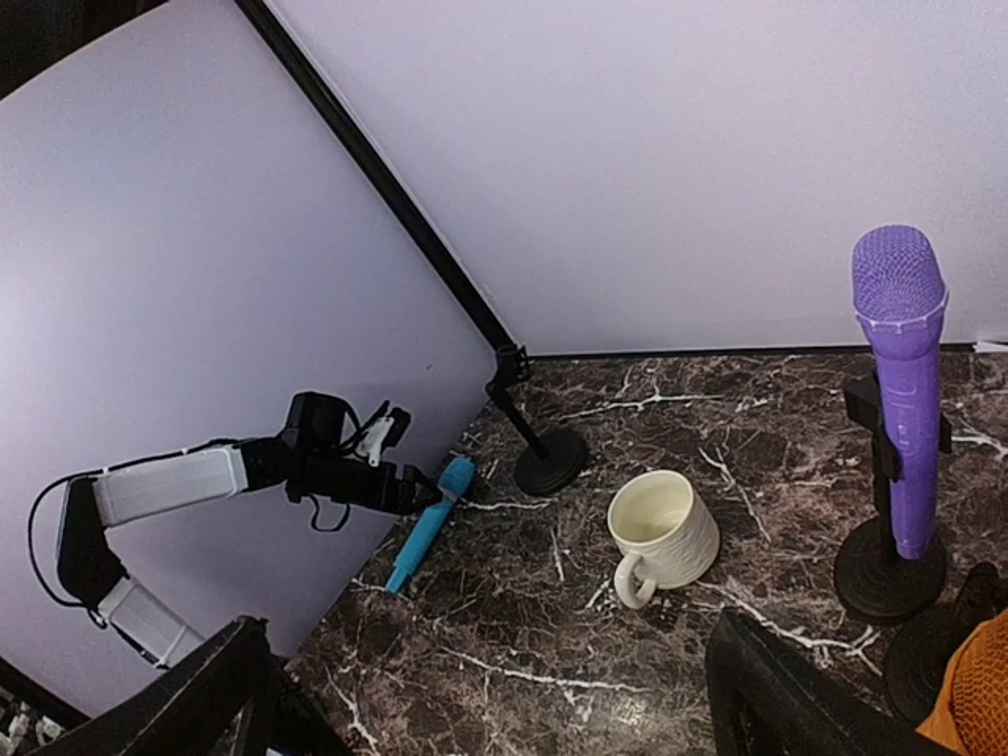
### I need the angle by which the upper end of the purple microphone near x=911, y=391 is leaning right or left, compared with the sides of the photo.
left by 4°

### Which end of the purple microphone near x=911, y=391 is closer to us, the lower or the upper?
upper

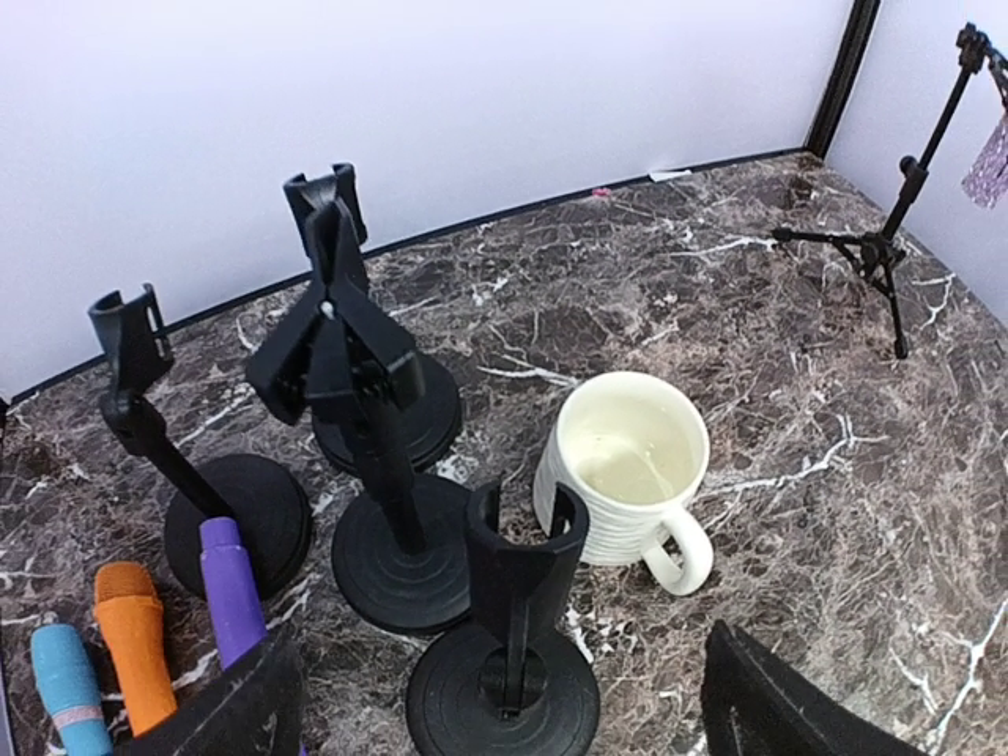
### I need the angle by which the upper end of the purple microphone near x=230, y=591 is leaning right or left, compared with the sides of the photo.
left by 13°

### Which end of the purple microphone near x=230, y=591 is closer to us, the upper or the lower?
lower

